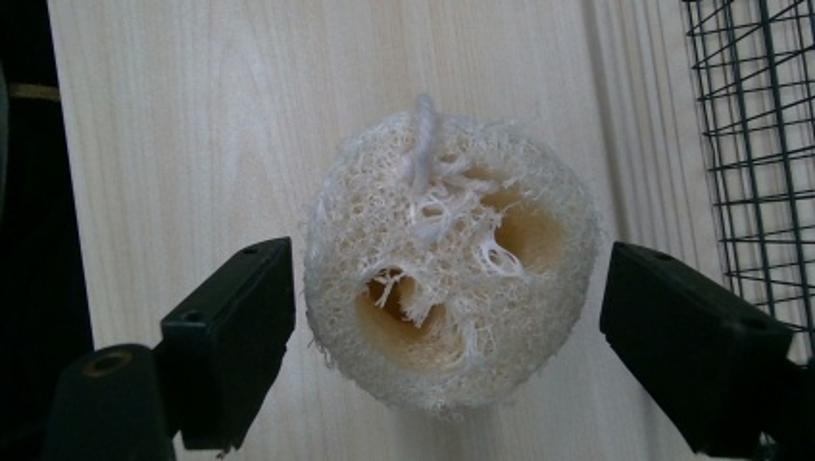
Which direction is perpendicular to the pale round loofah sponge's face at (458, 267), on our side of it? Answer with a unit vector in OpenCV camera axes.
[0.12, 0.15, -0.98]
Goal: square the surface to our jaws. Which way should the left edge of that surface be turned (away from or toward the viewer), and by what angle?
turn it away from the viewer by 6°
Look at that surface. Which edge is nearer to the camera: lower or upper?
upper
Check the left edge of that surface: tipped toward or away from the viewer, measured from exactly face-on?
toward
